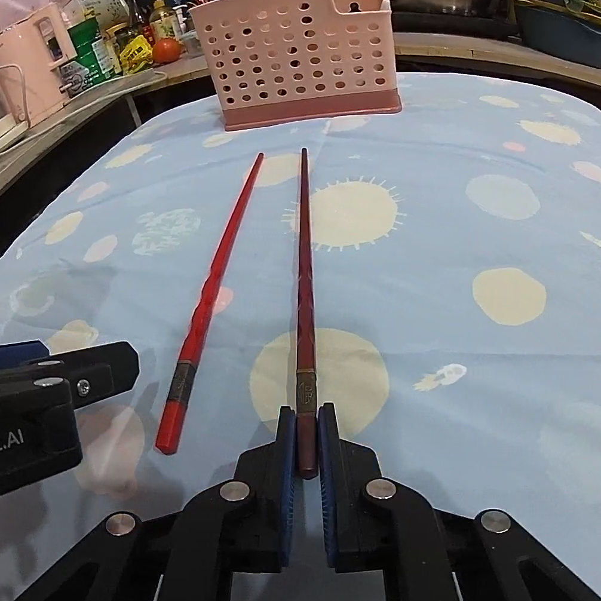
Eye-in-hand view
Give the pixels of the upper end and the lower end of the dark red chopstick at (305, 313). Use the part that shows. (303, 148) and (307, 478)
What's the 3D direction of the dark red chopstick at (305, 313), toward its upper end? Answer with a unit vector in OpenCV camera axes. (0.00, -0.72, 0.69)
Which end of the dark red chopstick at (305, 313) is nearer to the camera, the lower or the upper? the lower end
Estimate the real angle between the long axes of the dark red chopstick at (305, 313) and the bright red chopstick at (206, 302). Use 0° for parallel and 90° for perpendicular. 5°
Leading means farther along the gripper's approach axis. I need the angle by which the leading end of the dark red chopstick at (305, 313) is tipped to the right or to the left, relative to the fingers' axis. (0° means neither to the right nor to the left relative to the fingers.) 1° to the left
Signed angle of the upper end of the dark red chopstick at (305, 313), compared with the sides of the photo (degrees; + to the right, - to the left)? -1
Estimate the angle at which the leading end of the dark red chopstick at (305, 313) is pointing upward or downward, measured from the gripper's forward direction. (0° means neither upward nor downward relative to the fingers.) 36° upward
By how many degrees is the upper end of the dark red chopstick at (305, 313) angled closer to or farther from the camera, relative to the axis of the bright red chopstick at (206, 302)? 1° farther from the camera
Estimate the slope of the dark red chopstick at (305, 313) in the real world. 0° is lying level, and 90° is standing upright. 0°
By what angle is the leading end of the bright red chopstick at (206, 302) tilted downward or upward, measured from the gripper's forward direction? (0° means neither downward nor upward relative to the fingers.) 36° upward
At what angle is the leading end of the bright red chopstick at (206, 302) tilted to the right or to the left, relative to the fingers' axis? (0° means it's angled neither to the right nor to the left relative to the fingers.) 5° to the right
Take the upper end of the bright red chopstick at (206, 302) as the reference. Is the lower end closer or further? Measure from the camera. closer
